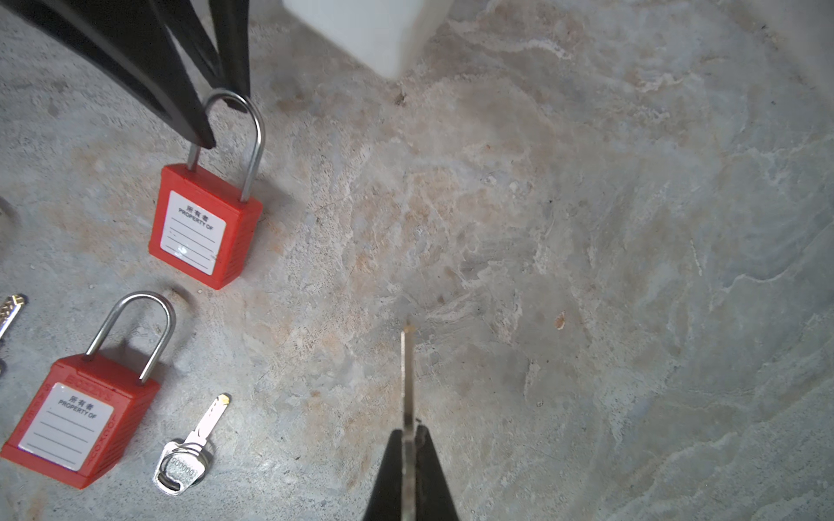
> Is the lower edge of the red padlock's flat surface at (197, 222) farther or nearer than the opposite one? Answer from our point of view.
Farther.
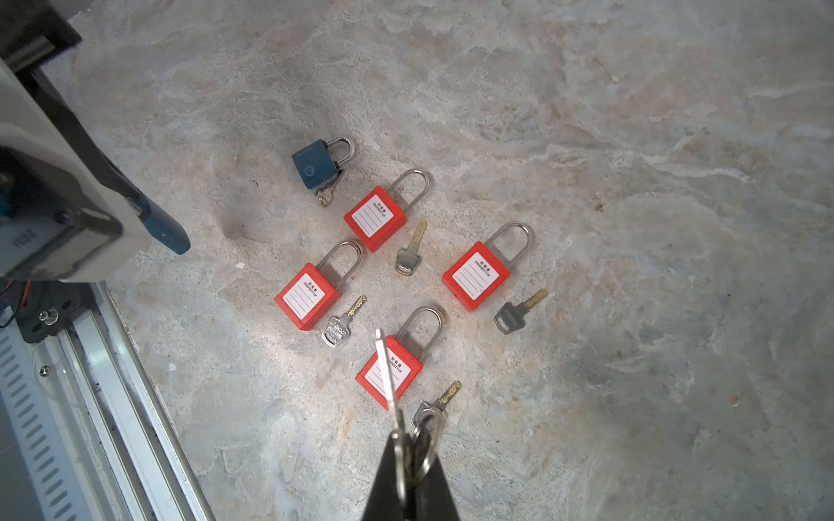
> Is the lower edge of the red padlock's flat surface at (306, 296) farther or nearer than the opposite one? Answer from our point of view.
Nearer.
